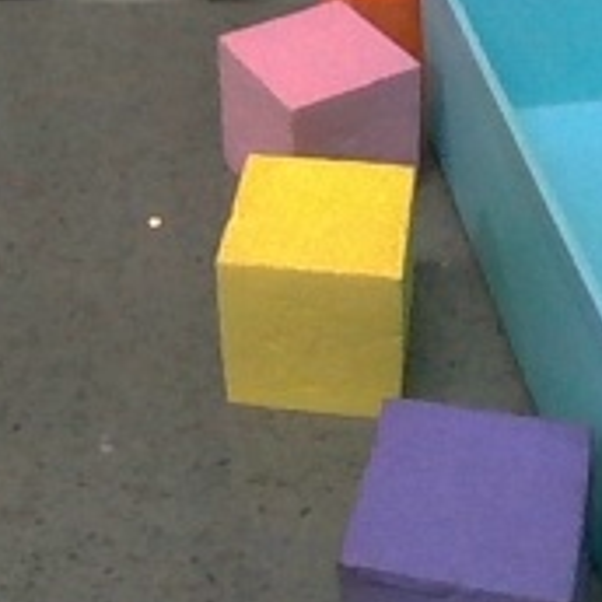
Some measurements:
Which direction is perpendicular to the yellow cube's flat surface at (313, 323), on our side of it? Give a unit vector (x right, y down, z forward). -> (-0.17, 0.66, -0.73)
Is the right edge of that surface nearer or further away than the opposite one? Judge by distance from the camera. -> nearer
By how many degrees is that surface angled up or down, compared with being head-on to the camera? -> 43° down
